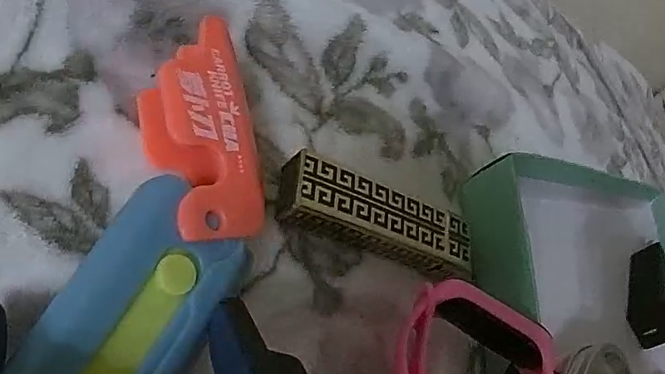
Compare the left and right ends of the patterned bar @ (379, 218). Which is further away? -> the right end
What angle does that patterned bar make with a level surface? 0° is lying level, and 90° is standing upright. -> 1°
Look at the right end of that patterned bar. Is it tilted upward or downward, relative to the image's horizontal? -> downward
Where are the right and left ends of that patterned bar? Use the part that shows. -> (476, 260) and (279, 178)
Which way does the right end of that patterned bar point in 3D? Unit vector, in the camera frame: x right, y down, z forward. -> x=0.83, y=0.33, z=0.45
